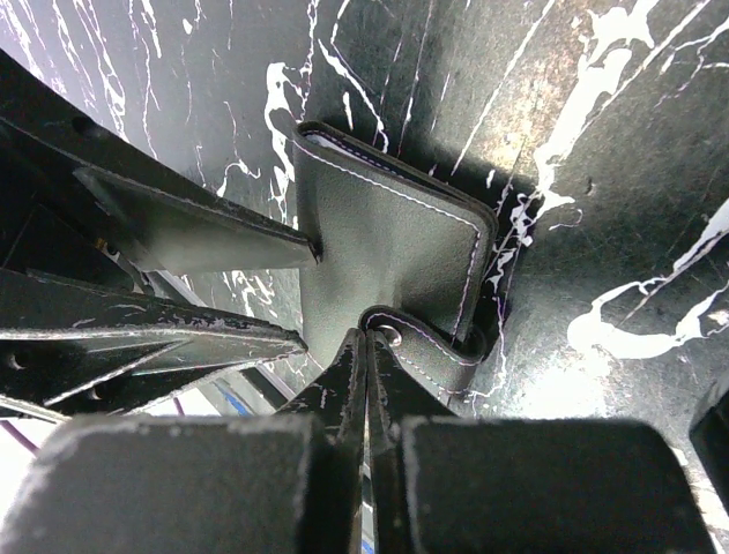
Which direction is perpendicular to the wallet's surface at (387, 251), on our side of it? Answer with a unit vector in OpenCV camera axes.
[-0.67, 0.44, -0.59]

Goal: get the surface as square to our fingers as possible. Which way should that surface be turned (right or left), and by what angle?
Turn it 42 degrees right.

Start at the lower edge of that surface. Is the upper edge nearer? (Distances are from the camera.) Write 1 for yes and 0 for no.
1

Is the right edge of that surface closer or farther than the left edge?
Closer.

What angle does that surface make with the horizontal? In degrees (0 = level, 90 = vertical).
1 degree.

